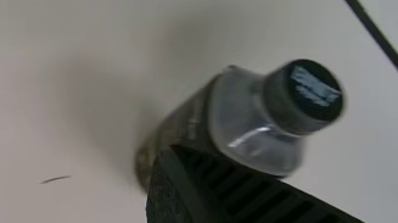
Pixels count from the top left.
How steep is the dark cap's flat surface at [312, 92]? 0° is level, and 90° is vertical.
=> 4°
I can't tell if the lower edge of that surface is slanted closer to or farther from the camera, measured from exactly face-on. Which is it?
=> closer
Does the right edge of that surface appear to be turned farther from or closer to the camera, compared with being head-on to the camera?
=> farther
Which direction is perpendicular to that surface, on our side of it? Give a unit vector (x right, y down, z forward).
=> [0.46, -0.39, -0.80]
